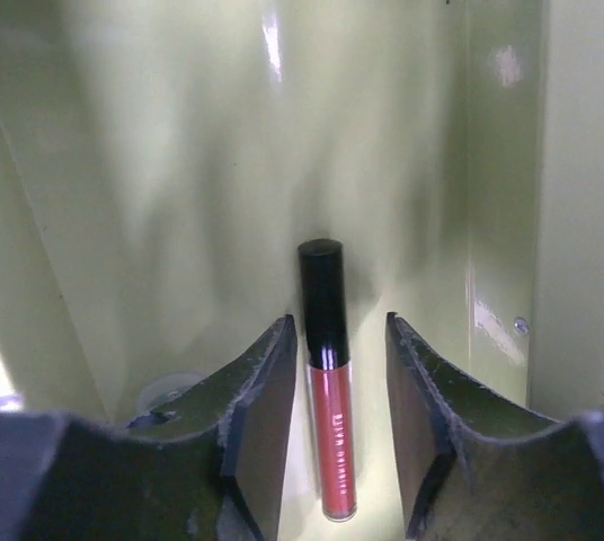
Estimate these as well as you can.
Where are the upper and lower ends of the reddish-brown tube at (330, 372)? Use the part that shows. (321, 239) and (339, 521)
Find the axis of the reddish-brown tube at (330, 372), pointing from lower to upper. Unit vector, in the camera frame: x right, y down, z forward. [-0.08, -0.93, -0.37]
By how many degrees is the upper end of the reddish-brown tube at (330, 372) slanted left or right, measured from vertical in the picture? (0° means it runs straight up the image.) Left by 4 deg.
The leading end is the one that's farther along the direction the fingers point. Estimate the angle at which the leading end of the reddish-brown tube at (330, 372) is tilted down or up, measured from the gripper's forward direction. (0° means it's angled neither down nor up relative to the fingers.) Up by 61 deg.
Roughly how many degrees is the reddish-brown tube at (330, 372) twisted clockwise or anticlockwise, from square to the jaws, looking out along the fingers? Anticlockwise by 3 deg.
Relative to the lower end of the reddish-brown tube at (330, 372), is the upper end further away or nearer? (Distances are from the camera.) Nearer.
